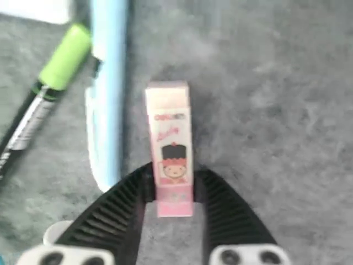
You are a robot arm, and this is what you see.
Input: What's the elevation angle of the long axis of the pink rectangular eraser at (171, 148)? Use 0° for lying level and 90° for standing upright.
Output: 5 degrees
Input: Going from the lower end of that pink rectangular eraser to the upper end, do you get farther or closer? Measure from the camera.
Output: closer
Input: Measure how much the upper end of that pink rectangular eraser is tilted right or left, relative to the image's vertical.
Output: left by 4 degrees
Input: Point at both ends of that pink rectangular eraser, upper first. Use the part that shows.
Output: (166, 81) and (175, 217)
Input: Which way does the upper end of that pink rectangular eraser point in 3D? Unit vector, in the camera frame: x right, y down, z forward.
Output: (-0.05, -0.88, -0.48)
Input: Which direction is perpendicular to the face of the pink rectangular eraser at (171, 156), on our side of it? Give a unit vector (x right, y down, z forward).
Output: (-0.08, 0.48, -0.87)
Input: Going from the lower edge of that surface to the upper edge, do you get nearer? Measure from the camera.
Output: yes
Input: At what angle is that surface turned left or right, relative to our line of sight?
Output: left by 7 degrees
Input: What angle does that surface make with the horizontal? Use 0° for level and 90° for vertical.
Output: 5 degrees
